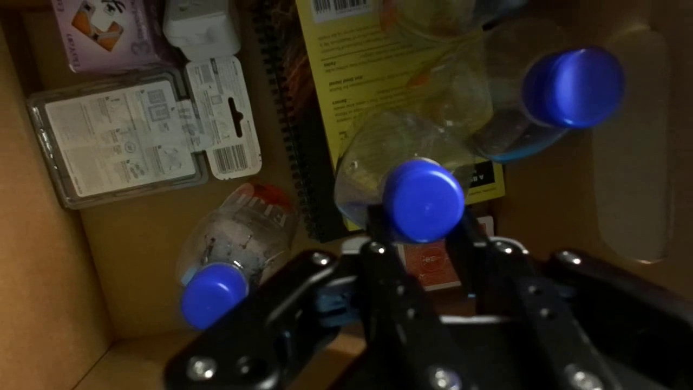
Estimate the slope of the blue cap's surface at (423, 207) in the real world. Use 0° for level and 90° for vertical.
8°
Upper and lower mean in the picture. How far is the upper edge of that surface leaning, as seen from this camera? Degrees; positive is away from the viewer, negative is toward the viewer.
-12
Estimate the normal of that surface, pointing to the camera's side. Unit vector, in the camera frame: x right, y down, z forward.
(0.01, 0.18, -0.98)
